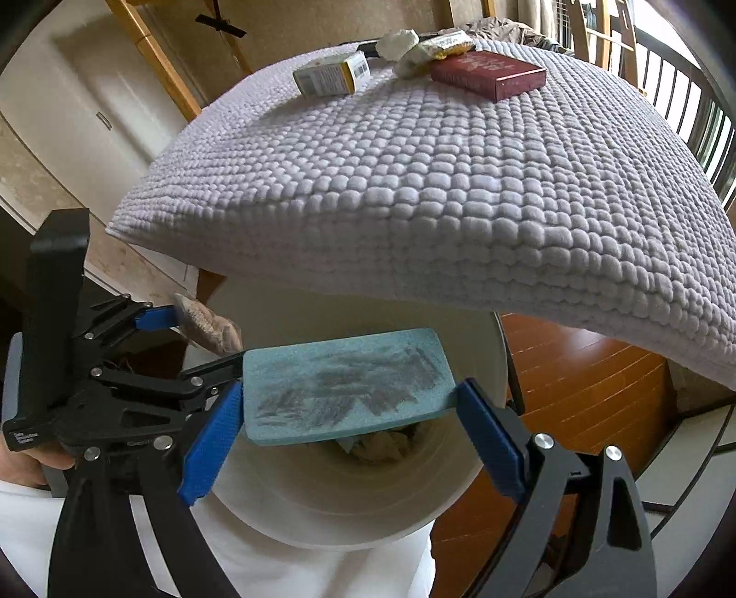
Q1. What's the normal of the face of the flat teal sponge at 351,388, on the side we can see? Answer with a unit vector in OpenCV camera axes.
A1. (0.07, -0.59, -0.80)

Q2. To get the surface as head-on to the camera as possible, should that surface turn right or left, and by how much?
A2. turn it 1 degree left

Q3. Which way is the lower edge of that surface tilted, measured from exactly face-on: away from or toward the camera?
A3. toward the camera

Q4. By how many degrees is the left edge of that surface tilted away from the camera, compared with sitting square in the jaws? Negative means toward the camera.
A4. -2

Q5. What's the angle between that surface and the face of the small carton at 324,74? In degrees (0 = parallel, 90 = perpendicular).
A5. 77 degrees

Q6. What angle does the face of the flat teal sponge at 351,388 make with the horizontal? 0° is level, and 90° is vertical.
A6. 19 degrees

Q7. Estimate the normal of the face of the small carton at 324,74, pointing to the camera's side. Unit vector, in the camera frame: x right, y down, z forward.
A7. (-0.41, 0.83, -0.37)

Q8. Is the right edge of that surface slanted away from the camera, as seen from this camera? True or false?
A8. false

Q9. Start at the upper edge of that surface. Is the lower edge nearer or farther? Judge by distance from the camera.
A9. farther

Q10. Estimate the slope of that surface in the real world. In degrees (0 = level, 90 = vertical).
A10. 88 degrees

